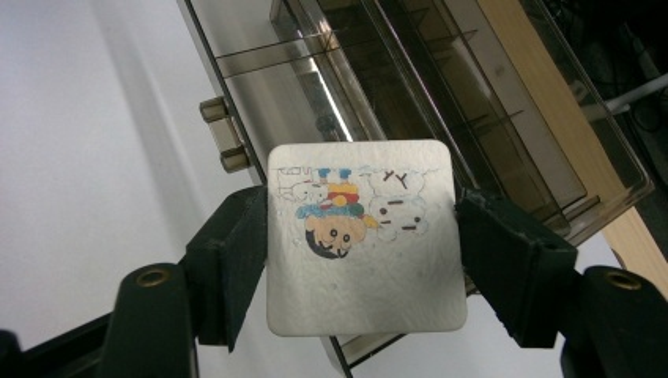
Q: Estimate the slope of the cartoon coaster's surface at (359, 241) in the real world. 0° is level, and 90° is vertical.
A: 18 deg
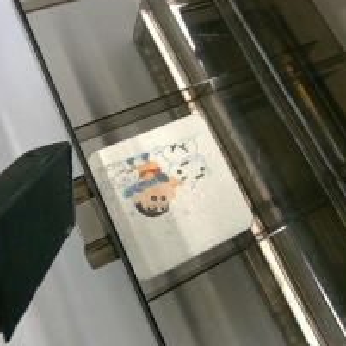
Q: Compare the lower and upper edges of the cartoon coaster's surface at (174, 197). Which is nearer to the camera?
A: Lower
